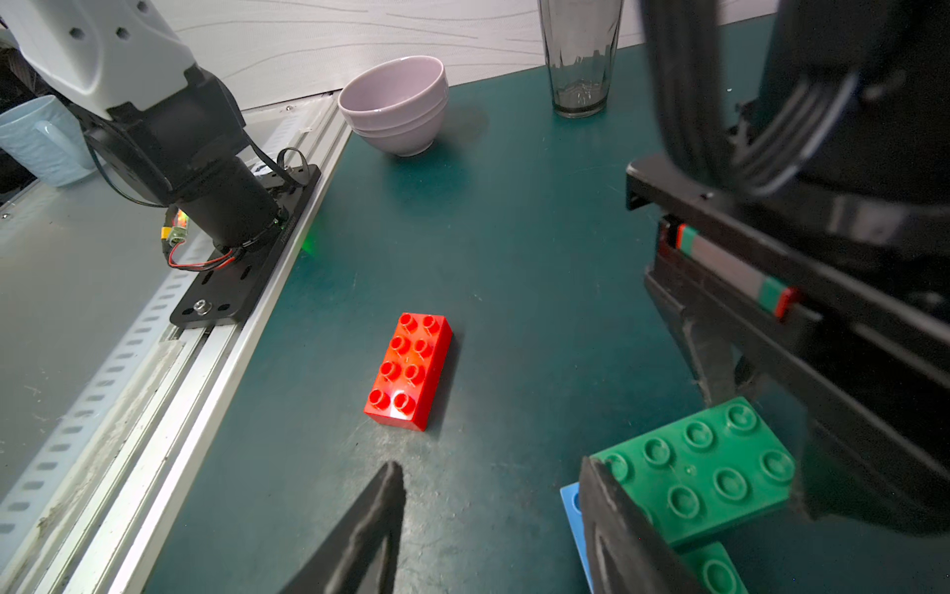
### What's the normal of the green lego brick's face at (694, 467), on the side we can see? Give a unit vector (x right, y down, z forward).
x=-0.19, y=-0.58, z=-0.80

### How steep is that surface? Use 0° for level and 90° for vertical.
2°

